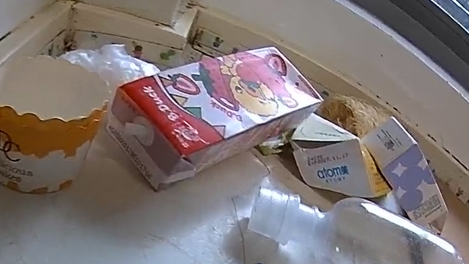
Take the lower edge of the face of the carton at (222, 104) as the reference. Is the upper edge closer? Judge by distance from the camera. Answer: no
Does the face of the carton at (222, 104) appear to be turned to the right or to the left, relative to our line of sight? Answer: to the right
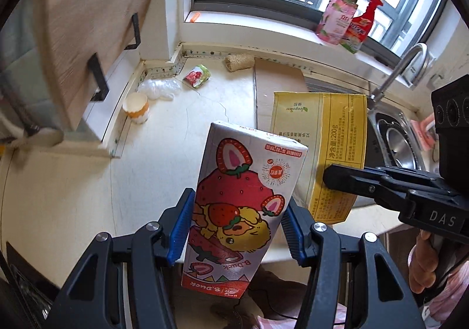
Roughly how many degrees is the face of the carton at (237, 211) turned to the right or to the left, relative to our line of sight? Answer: 3° to the left
